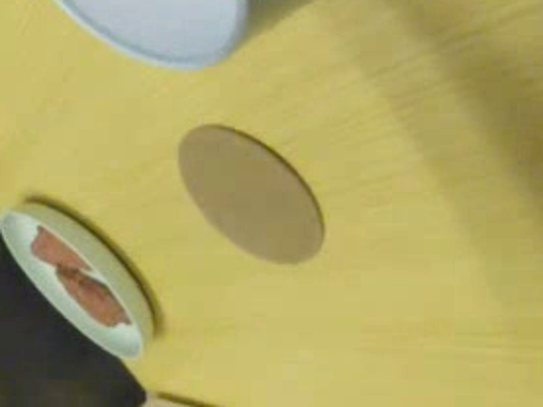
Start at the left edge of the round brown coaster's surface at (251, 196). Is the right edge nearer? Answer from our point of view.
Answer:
Yes
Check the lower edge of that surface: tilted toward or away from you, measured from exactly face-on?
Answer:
Away
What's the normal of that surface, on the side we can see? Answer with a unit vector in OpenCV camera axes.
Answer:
x=-0.58, y=0.57, z=-0.58
